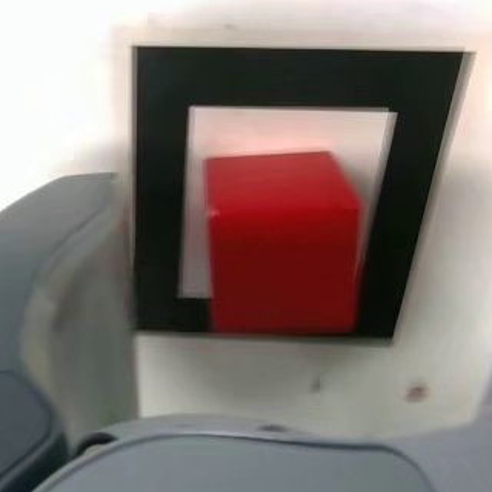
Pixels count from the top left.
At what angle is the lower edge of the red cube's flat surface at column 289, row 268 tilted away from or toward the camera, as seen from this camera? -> away from the camera by 32 degrees
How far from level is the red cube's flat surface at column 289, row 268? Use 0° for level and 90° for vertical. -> 1 degree
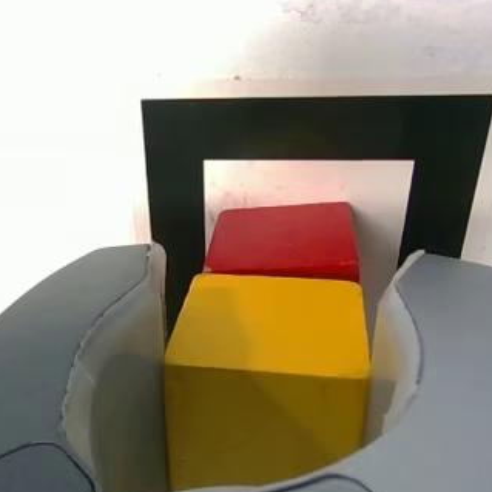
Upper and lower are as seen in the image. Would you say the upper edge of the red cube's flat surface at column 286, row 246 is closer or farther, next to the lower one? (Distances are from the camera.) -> farther
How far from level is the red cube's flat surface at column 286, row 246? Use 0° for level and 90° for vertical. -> 89 degrees
